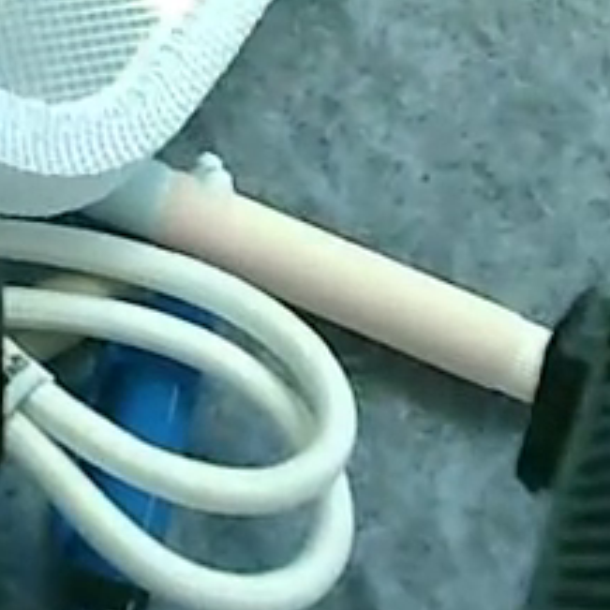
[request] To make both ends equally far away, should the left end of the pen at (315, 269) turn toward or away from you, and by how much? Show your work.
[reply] Ends: left (104, 177); right (545, 370)
Axis, right to left (right, down, forward): (-0.91, -0.38, -0.18)
Result: turn it 10° away from me
